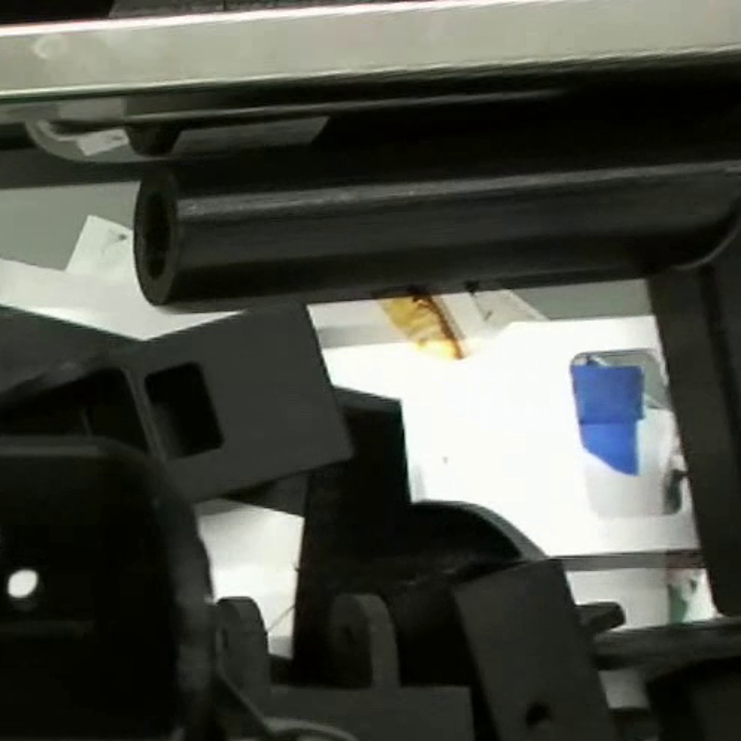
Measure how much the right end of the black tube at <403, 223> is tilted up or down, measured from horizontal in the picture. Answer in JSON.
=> {"direction": "up", "degrees": 3}
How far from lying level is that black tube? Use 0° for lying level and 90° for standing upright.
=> 0°
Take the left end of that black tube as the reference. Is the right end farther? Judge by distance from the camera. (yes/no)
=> Yes
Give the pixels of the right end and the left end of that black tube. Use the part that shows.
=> <740, 203> and <134, 239>
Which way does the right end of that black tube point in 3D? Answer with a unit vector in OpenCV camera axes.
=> [0.89, -0.02, 0.46]
